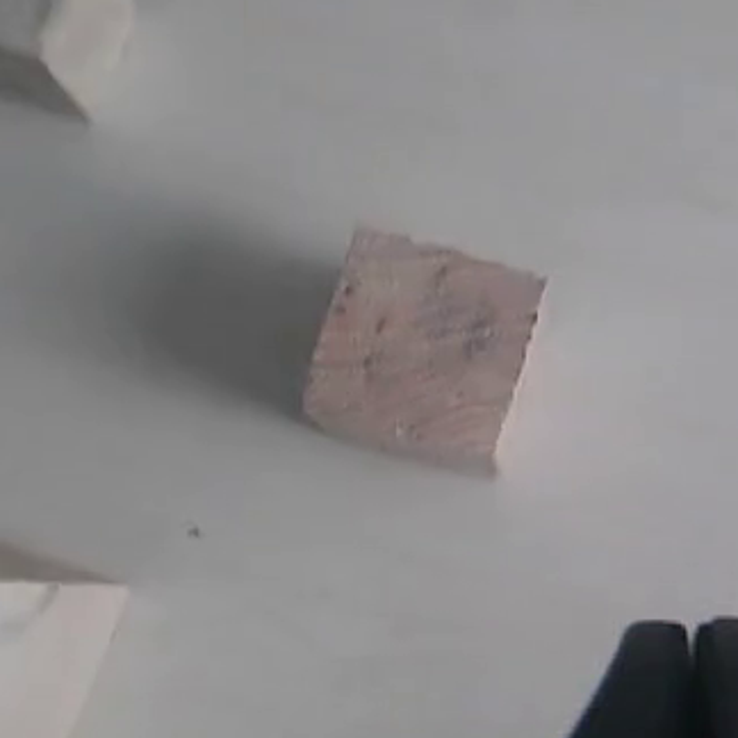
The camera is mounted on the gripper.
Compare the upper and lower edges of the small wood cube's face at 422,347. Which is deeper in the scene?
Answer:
The upper edge.
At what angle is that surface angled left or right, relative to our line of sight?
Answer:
Left by 6°.
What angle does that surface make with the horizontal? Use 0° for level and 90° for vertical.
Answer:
1°.
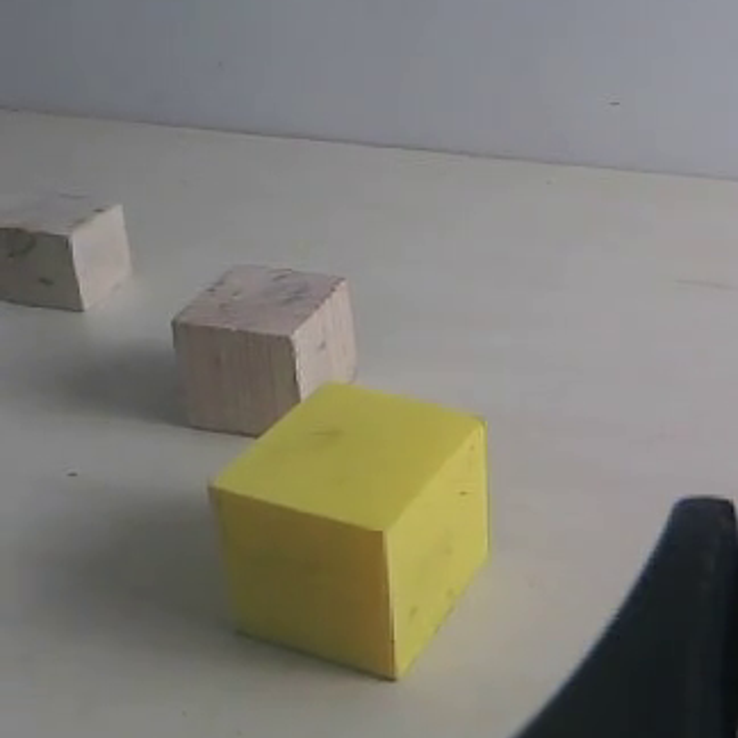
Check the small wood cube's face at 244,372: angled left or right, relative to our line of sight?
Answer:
Left.
